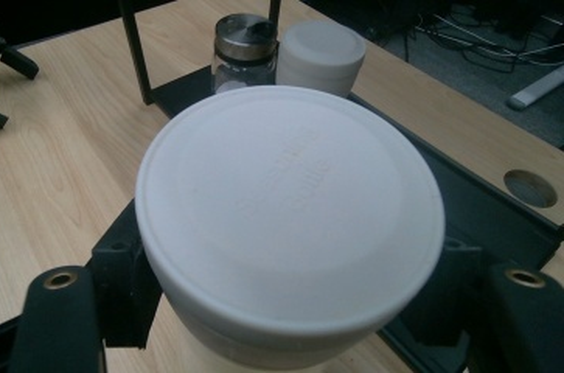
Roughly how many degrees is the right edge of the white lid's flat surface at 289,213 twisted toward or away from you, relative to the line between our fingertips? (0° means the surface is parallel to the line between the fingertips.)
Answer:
away from me by 2 degrees
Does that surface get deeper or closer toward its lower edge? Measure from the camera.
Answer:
closer
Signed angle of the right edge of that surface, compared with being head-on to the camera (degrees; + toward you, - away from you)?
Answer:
-12
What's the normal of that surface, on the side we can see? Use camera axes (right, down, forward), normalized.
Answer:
[0.15, -0.58, -0.80]
